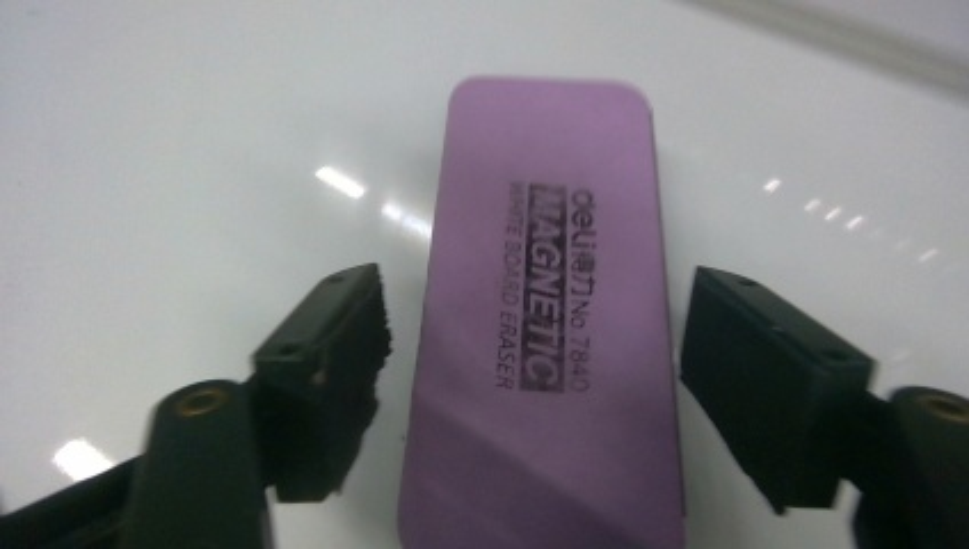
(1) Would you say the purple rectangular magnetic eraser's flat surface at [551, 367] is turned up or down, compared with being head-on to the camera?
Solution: up
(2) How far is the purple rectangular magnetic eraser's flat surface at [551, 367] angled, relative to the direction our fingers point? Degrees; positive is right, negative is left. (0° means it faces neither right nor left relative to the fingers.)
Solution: -3
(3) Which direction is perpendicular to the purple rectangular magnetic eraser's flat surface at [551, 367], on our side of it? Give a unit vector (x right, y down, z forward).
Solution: (-0.03, -0.37, -0.93)
